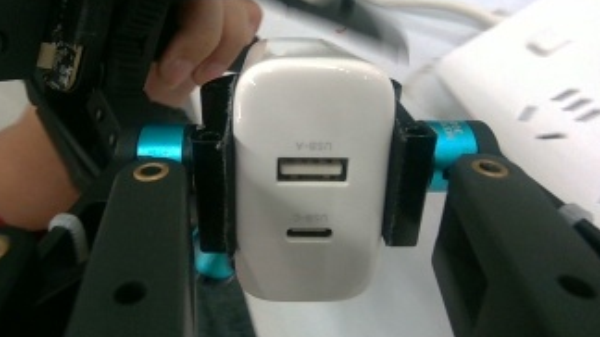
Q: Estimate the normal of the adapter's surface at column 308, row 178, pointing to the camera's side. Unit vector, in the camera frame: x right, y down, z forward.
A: x=0.07, y=0.37, z=-0.93
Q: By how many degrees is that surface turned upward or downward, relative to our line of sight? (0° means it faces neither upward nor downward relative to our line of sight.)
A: 23° down
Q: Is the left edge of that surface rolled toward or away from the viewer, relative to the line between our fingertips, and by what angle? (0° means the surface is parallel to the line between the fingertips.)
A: 1° away
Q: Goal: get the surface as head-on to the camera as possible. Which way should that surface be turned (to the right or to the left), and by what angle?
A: turn it 6° left
